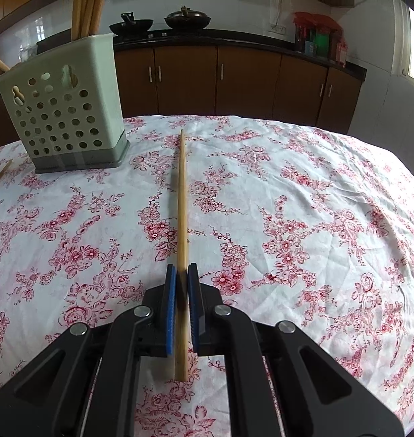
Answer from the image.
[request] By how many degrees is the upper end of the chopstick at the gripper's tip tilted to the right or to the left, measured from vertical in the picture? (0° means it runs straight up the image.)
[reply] 0°
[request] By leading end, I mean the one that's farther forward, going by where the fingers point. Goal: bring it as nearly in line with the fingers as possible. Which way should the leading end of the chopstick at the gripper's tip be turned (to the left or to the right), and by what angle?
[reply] 0°
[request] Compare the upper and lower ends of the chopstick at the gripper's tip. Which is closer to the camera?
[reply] Lower
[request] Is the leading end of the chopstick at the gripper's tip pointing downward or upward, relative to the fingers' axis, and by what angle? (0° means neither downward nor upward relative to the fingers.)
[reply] Up by 35°
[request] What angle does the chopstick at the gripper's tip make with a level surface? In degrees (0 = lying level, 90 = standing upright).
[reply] 1°
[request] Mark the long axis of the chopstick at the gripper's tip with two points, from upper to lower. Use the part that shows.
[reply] (182, 129) and (182, 381)
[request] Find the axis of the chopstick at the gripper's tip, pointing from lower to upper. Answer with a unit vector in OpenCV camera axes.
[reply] x=-0.08, y=-0.77, z=0.64
